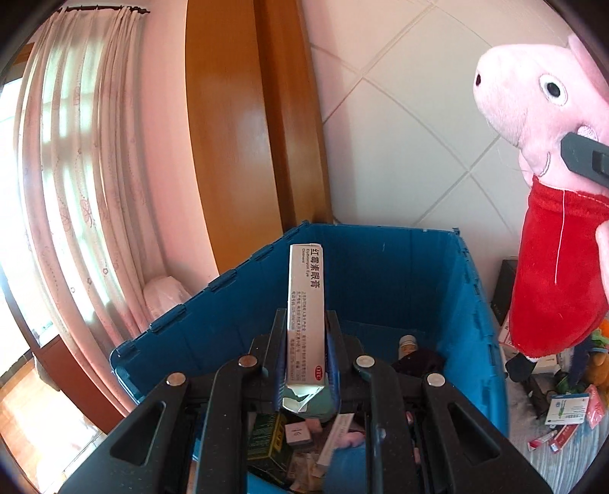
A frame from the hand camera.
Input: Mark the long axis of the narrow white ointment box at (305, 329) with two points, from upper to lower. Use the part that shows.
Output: (305, 244) and (306, 412)
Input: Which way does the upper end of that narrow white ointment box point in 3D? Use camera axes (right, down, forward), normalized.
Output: [0.00, -0.84, 0.54]
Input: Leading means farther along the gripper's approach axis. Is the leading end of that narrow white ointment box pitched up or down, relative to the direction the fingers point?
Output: Up
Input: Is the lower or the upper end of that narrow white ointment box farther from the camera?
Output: The upper end
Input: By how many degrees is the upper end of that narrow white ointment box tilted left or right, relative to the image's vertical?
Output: 0 deg
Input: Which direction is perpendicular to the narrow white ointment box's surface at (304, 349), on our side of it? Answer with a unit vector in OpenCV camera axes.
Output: [0.06, -0.58, -0.81]
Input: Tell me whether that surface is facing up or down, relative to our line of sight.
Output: Up
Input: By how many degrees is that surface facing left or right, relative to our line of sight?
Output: Right by 4 deg
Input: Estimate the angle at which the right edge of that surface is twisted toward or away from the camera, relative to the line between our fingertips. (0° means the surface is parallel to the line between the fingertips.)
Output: Away from the camera by 3 deg
